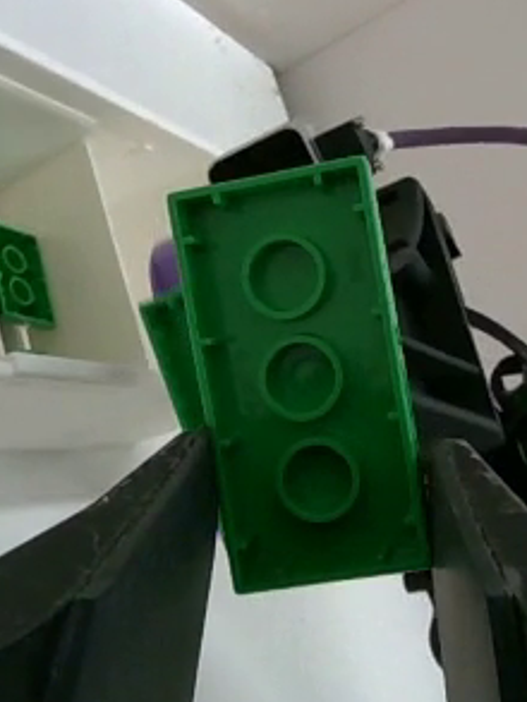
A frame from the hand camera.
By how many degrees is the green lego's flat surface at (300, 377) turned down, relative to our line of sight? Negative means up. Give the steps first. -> Normal (right, down, forward): [-0.17, -0.04, -0.98]
Result: -1
